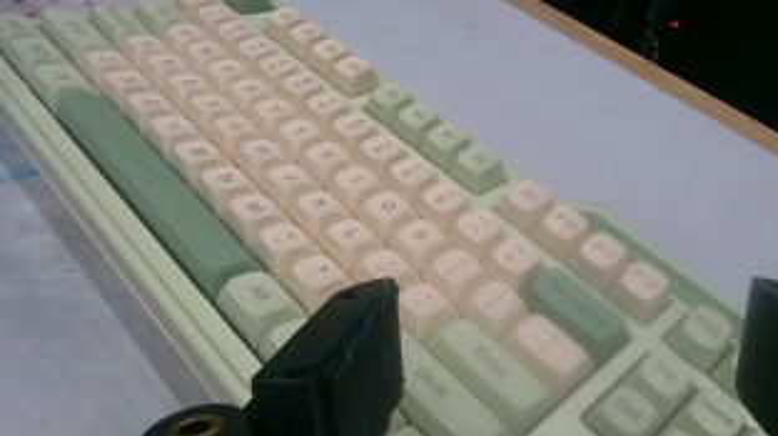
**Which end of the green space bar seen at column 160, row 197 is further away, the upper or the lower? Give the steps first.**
Ends: upper column 69, row 93; lower column 235, row 284
Axis, lower to upper (right, down, forward): [-0.59, -0.53, 0.60]
Result: Upper.

